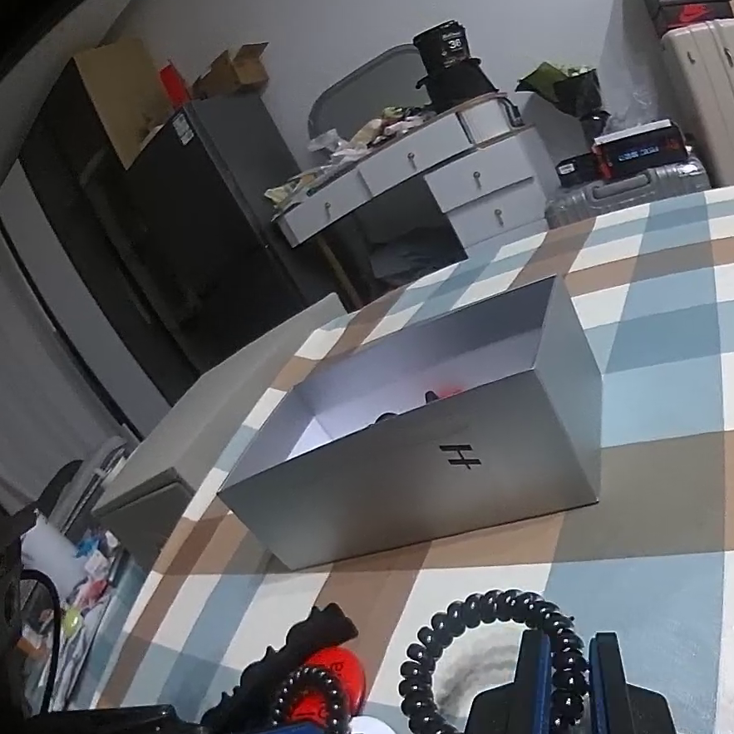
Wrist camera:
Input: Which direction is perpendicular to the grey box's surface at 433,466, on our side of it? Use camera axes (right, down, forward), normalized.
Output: x=-0.36, y=0.50, z=-0.79
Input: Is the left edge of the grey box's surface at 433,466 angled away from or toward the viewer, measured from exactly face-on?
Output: away from the viewer
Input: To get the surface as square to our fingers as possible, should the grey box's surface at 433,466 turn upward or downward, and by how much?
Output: turn it 31 deg upward
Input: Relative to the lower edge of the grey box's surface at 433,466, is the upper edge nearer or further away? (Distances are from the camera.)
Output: nearer
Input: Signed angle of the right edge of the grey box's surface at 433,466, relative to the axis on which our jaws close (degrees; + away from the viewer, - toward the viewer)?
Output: -3
